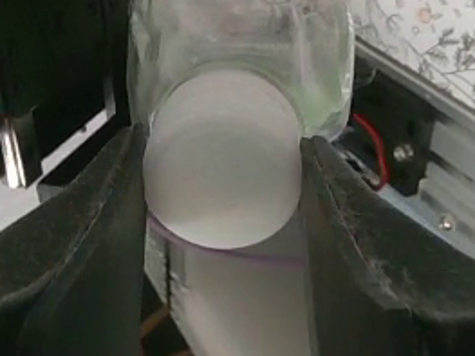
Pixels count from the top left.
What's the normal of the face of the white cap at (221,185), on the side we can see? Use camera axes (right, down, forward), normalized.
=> x=0.06, y=0.44, z=-0.90
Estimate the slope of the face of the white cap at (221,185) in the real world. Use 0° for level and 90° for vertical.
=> 66 deg
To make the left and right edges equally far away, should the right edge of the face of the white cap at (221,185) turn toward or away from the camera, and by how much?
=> Turn it 3 deg toward the camera
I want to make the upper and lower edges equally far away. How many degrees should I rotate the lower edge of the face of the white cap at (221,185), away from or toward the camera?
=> Turn it 27 deg toward the camera
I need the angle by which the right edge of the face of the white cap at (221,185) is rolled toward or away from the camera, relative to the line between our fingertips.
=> 3 deg away from the camera
